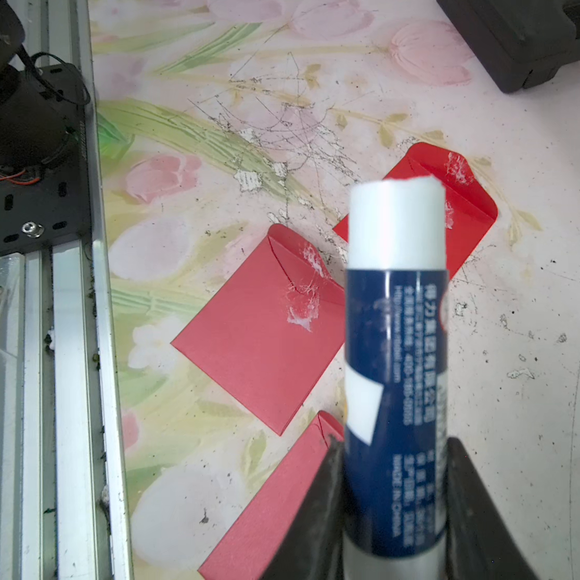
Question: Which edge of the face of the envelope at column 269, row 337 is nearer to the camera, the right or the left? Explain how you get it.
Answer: Normal (right, down, forward): [-0.19, -0.33, -0.92]
Result: The right edge.

